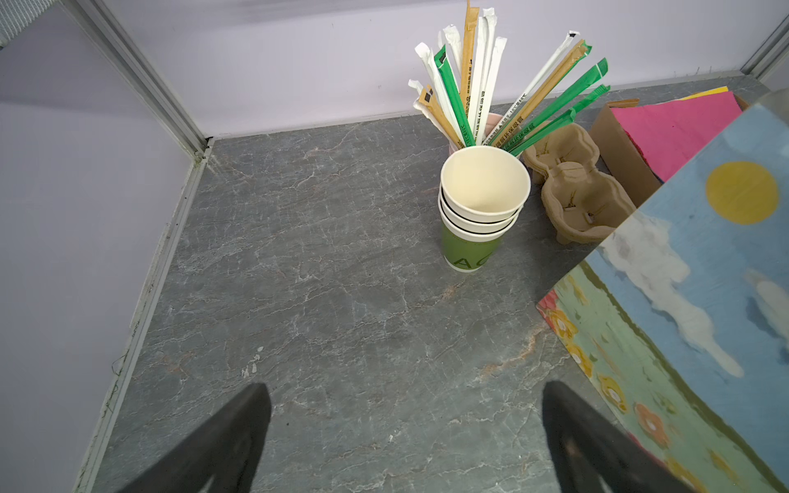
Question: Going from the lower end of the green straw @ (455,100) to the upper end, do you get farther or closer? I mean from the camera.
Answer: closer

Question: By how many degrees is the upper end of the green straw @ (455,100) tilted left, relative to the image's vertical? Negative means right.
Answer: 19

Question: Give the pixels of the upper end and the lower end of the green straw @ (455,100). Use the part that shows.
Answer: (437,49) and (471,146)

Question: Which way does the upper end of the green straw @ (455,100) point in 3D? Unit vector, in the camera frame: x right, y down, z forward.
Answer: (-0.48, -0.46, -0.75)

